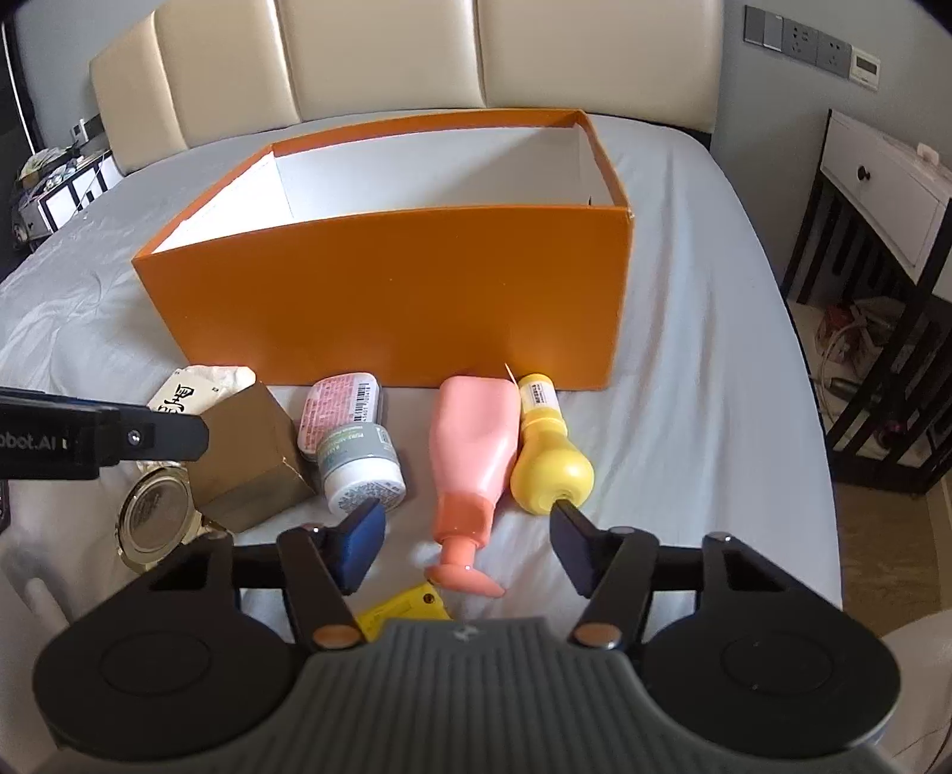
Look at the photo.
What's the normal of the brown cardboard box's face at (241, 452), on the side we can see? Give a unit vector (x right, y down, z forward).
(-0.07, -0.57, -0.82)
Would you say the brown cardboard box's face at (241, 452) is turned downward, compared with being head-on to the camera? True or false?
False
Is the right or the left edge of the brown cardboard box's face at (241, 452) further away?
The left edge
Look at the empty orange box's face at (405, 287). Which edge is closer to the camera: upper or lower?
The upper edge
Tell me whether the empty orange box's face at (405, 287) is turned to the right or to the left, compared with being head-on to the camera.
Left
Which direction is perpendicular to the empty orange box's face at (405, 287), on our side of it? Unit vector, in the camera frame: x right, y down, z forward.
(-0.10, 0.74, -0.66)
